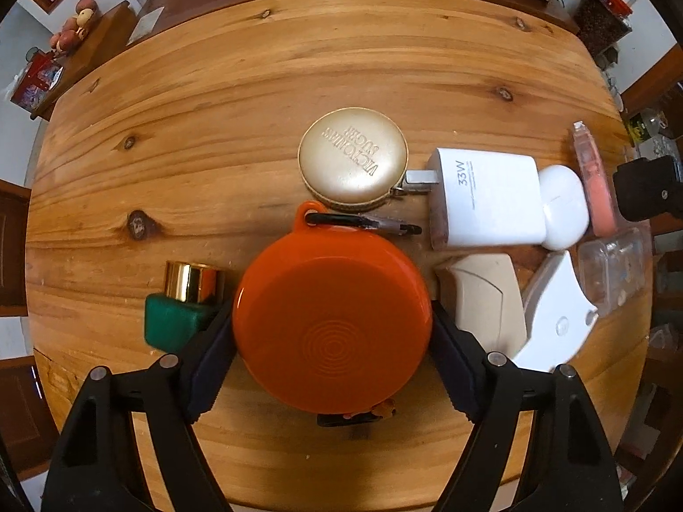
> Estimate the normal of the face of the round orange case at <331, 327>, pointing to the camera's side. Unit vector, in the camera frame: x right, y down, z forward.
x=0.06, y=0.14, z=-0.99
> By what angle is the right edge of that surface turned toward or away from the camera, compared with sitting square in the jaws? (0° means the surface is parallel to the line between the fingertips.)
0 deg.
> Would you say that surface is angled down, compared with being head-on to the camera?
Yes.
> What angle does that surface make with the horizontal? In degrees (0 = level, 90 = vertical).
12 deg.
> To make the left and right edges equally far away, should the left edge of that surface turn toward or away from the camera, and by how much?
Turn it 1 deg away from the camera.
